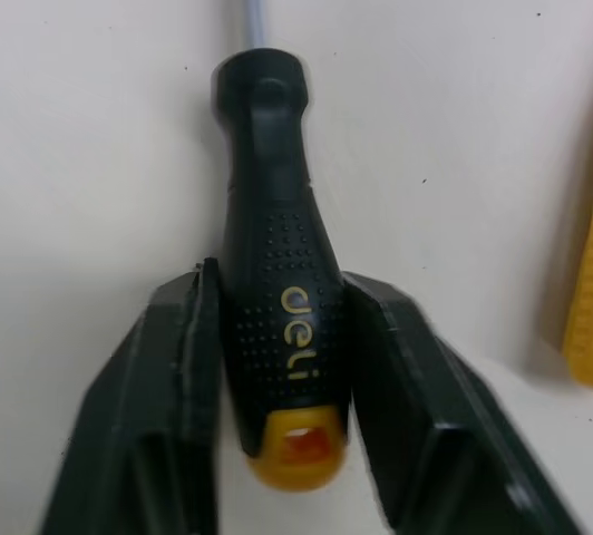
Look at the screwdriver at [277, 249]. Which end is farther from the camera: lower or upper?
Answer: The upper end.
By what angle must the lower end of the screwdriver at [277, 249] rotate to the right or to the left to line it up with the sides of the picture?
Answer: Turn it to the left by 6 deg.
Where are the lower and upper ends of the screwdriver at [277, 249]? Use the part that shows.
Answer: [304, 490] and [249, 0]
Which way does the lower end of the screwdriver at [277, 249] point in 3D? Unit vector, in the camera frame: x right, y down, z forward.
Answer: [0.12, 0.97, -0.22]
